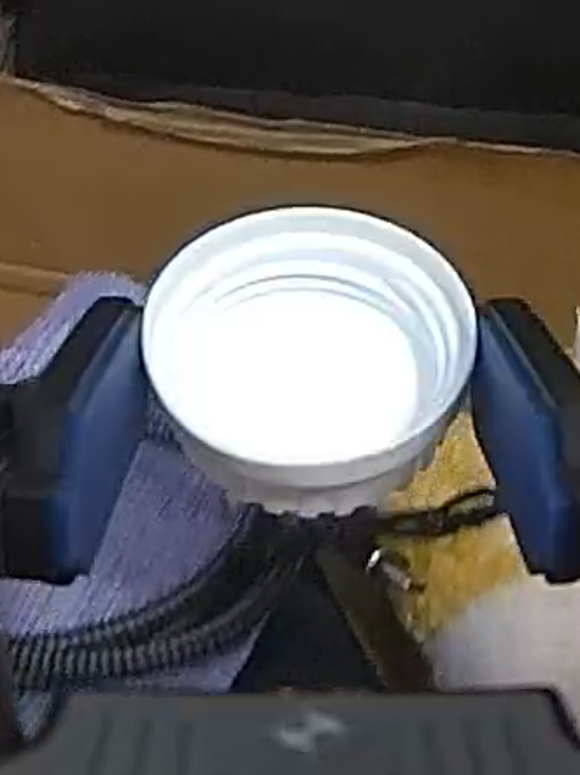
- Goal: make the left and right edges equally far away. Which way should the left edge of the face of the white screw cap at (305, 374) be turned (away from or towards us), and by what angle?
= 0°
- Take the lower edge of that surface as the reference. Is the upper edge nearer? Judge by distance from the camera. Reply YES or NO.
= NO
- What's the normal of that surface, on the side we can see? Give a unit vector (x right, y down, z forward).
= (0.00, -0.50, -0.86)
